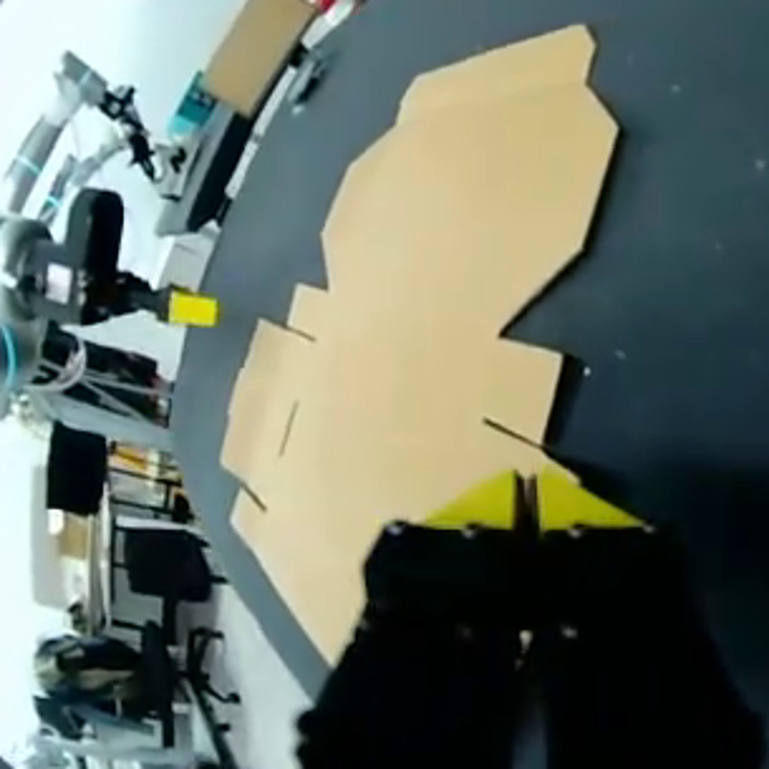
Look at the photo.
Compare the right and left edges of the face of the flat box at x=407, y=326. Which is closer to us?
Right

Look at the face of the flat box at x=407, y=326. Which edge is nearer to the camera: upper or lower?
Lower

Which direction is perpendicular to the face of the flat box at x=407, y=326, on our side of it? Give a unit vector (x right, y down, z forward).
x=-0.81, y=-0.21, z=-0.54

